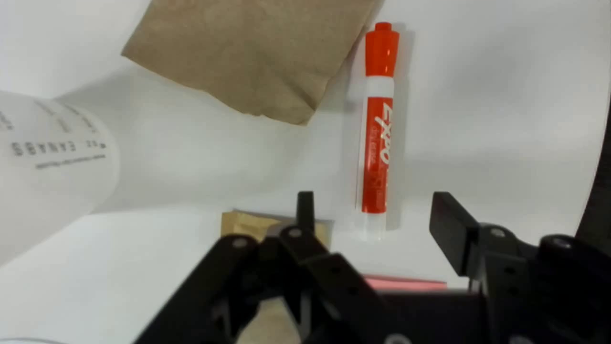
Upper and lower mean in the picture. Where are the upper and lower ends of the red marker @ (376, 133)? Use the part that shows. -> (383, 22) and (369, 235)
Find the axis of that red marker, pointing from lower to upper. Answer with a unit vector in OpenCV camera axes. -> x=0.03, y=-0.98, z=-0.17
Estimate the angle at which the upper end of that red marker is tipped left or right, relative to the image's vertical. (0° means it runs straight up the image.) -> 4° right.
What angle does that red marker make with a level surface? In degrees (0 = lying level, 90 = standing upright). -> 0°.
